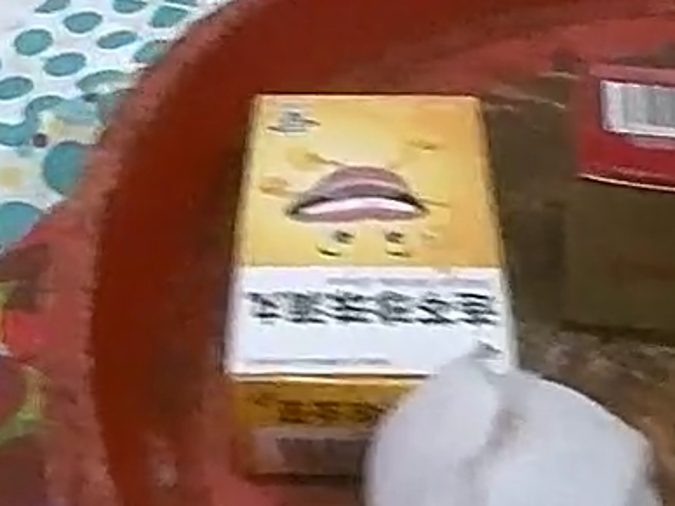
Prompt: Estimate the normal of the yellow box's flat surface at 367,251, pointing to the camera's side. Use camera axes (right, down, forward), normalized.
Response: (0.00, -0.73, -0.69)

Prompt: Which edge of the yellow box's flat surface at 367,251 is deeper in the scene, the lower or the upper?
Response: upper

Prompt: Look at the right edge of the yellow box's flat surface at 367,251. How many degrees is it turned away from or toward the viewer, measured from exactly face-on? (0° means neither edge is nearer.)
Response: 1° away

